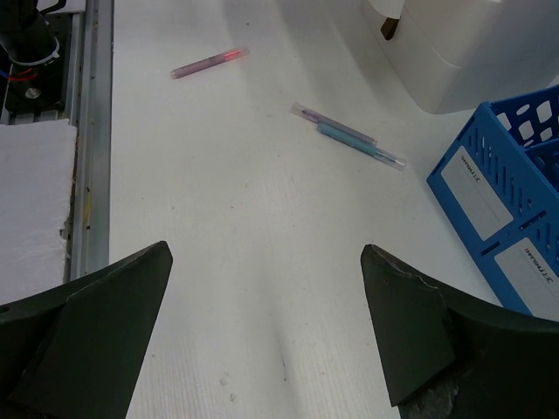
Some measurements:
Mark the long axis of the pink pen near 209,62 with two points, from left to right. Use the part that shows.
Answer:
171,75 and 248,49
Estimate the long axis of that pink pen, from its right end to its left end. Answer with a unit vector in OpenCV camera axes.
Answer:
[-0.85, 0.44, -0.31]
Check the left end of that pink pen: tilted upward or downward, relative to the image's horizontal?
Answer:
Downward.
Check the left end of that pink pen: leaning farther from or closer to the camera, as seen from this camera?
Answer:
Closer to the camera.
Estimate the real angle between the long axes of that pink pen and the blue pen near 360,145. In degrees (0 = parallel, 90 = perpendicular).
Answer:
62 degrees.
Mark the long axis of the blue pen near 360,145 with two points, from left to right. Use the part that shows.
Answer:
317,125 and 404,166
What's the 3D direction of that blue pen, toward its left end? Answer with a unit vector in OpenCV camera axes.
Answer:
[-0.87, -0.46, 0.19]
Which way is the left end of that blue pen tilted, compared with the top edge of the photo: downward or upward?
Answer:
Upward.
